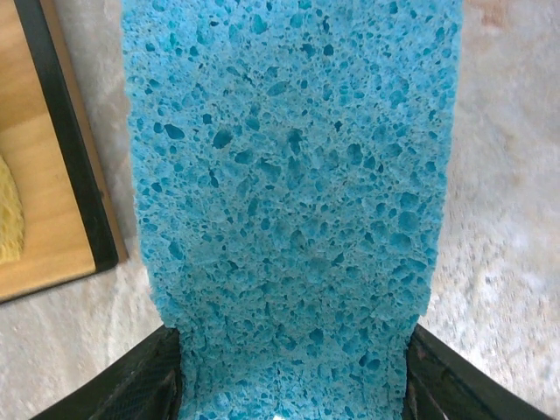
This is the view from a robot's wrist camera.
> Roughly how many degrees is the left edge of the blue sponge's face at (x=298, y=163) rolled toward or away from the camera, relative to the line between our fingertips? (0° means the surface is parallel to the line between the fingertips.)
3 degrees away from the camera.
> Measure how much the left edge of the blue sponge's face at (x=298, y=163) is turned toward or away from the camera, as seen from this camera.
1 degree away from the camera.
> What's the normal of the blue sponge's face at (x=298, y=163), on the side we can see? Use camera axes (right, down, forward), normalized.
x=-0.08, y=0.18, z=-0.98
